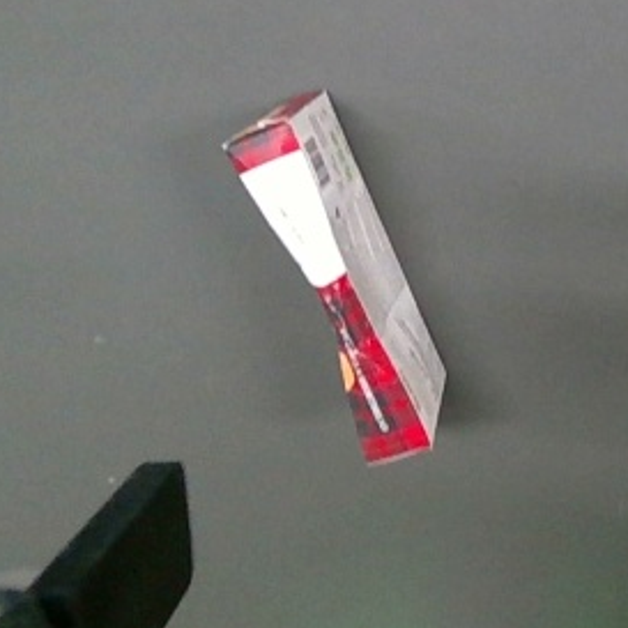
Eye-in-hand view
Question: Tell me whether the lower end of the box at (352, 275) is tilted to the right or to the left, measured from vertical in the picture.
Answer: right

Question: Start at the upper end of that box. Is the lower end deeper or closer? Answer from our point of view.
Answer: deeper

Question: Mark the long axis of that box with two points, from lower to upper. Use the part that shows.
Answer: (432, 446) and (273, 105)

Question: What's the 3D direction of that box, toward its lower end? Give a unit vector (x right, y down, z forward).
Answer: x=0.42, y=0.86, z=0.27

